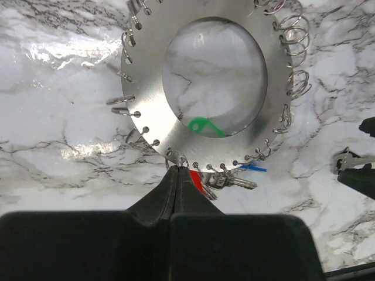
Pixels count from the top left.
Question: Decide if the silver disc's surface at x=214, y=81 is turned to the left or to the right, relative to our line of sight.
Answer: to the right

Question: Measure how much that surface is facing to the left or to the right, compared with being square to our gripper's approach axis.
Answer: 13 deg to the right

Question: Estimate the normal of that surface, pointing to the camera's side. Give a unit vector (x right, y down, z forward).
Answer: [0.18, 0.31, -0.93]

